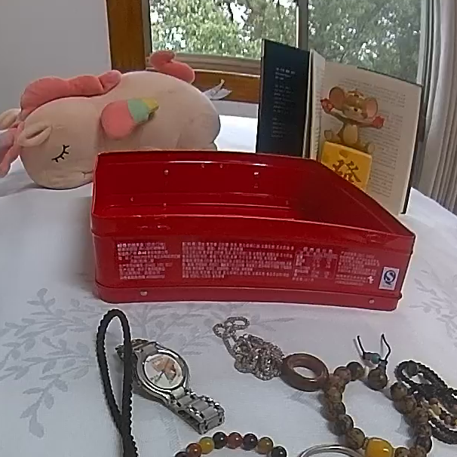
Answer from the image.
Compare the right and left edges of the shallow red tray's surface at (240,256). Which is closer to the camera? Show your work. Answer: Normal (right, down, forward): x=0.20, y=0.35, z=-0.91
Result: The left edge
